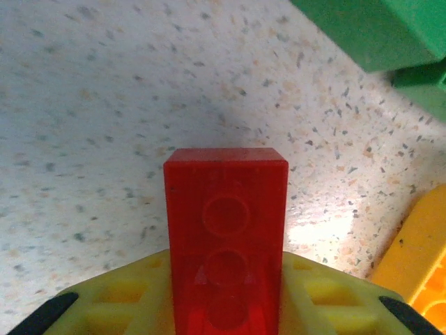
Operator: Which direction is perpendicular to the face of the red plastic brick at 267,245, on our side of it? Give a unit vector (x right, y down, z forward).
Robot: x=0.05, y=0.20, z=-0.98
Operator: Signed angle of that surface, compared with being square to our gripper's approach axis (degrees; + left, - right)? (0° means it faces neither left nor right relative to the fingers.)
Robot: -4
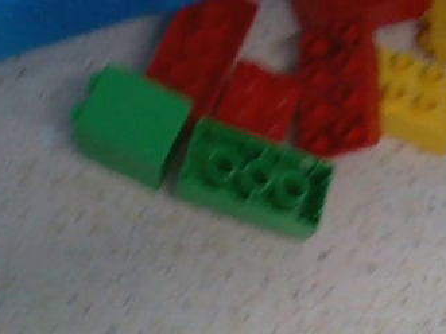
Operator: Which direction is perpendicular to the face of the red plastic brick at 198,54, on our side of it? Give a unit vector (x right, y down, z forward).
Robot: x=0.21, y=-0.38, z=-0.90
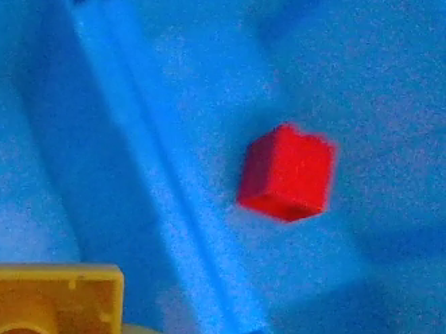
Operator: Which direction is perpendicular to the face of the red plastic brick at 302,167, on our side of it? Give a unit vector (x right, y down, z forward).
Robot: x=0.45, y=-0.24, z=-0.86
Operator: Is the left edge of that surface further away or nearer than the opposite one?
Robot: Nearer.
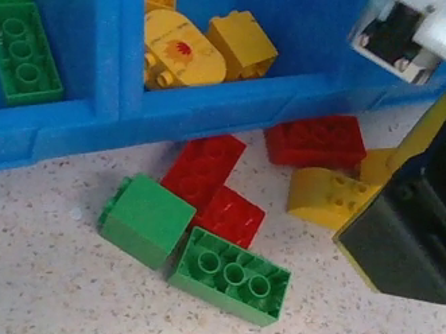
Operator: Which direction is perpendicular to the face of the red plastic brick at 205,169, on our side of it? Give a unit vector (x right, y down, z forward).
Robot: x=0.39, y=-0.44, z=-0.81
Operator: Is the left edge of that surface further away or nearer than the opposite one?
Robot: Nearer.
